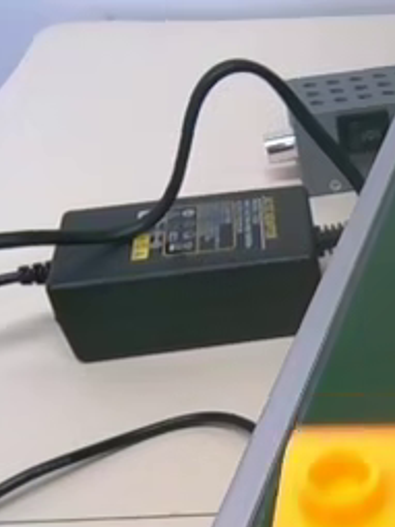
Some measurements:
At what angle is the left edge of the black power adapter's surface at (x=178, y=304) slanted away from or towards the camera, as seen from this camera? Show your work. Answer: Normal (right, down, forward): x=-0.07, y=0.47, z=-0.88
Result: 5 degrees away.
